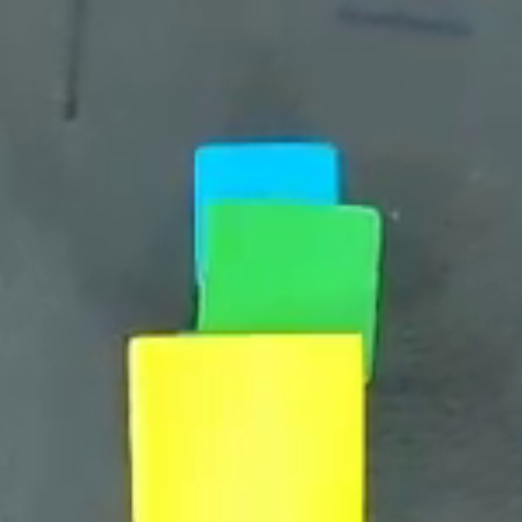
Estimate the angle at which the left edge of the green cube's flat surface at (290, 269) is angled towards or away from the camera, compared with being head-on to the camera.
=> 4 degrees towards the camera
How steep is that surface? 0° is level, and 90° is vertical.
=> 2 degrees
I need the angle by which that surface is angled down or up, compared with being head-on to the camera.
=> 3 degrees up
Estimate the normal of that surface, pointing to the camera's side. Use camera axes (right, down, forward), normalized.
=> [0.04, -0.06, -1.00]
